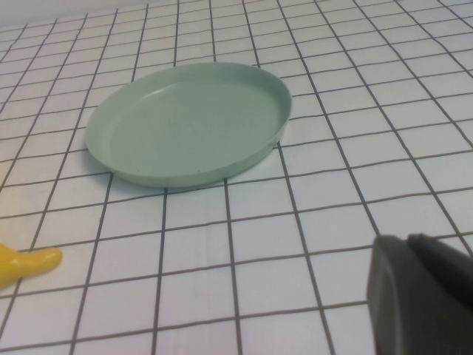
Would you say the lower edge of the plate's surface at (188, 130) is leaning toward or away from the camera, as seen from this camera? Toward the camera.
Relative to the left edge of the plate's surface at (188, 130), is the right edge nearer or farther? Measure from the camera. Nearer.
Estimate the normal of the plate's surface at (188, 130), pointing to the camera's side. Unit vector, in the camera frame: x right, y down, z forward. x=-0.11, y=-0.74, z=-0.67
